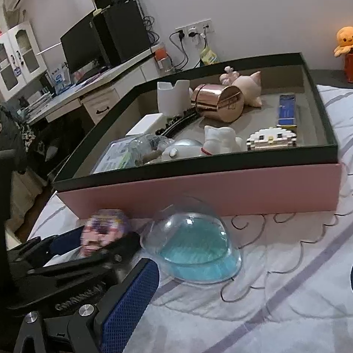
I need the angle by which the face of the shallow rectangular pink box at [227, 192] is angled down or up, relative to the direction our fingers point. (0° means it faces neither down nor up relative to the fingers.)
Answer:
33 deg down
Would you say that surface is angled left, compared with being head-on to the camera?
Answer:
yes
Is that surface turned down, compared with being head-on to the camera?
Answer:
yes
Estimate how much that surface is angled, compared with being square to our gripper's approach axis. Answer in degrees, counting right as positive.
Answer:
-5
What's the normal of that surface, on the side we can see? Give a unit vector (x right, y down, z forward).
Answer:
x=-0.30, y=0.69, z=-0.67
